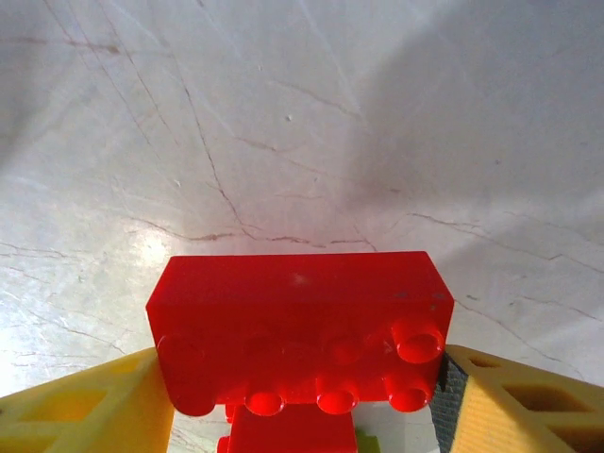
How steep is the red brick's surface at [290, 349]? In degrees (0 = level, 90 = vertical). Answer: 6 degrees
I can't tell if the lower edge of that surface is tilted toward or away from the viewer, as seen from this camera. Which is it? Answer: Away
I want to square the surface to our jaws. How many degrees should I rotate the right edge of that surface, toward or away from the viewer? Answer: Turn it toward the viewer by 1 degree
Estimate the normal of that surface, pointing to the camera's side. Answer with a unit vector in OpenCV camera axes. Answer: x=0.02, y=0.33, z=-0.95
